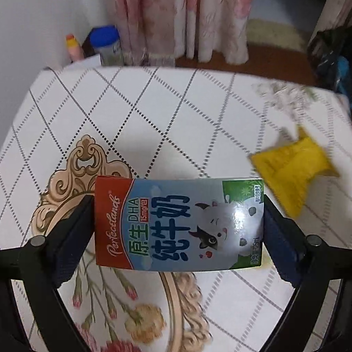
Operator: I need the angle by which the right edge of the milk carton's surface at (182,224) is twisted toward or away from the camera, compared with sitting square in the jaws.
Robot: 2 deg toward the camera
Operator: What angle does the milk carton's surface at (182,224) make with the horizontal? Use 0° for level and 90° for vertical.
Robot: 11 deg
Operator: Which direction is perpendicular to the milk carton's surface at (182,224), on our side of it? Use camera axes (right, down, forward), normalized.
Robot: (-0.02, -0.12, -0.99)
